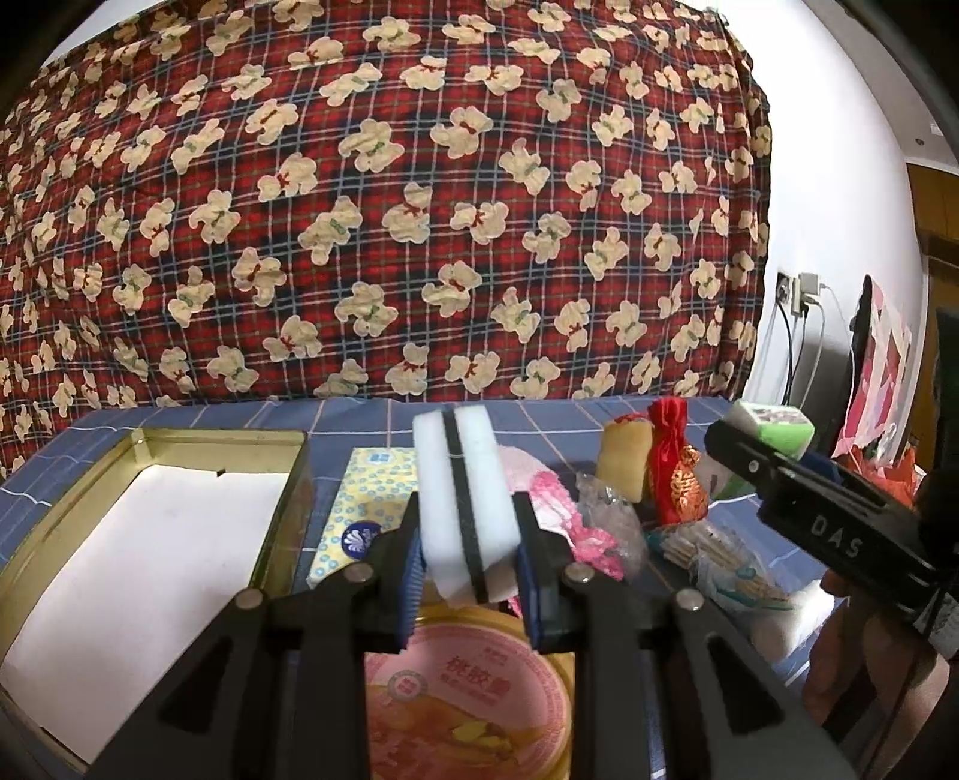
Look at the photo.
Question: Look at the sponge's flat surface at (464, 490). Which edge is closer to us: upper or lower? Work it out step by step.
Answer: Normal (right, down, forward): (-0.05, -0.76, -0.65)
Result: lower

